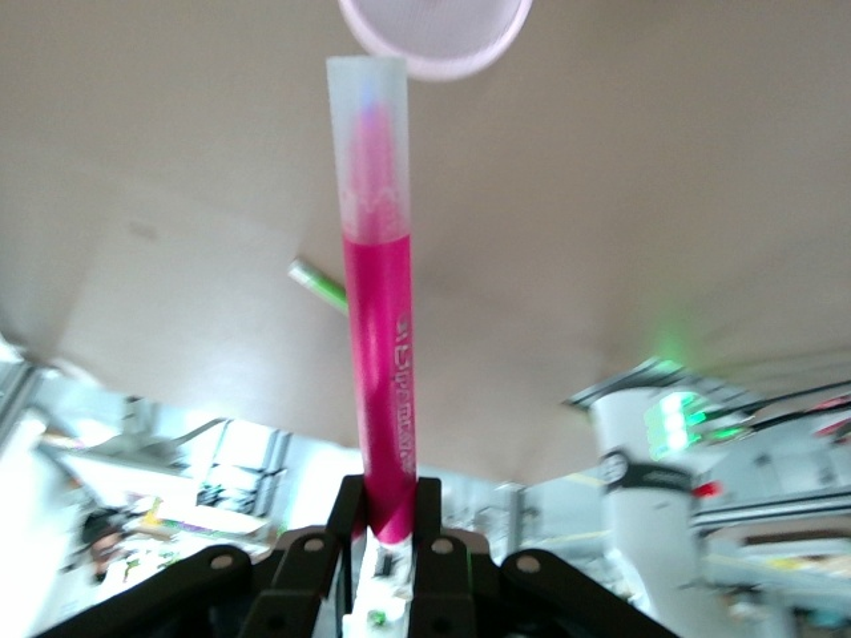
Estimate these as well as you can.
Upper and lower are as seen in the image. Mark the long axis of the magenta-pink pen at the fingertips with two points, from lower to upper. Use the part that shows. column 393, row 544 and column 368, row 57
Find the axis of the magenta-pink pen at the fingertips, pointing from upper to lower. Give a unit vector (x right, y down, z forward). (0.01, 0.89, 0.45)
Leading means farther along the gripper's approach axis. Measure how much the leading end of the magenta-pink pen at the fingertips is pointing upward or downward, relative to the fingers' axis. down by 70 deg
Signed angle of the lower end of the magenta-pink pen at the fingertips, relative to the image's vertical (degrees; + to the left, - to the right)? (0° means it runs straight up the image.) -3
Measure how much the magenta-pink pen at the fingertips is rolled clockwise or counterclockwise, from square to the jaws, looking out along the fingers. 0 deg
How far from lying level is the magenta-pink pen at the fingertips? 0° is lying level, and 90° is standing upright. 32 deg
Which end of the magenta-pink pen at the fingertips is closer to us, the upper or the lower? upper
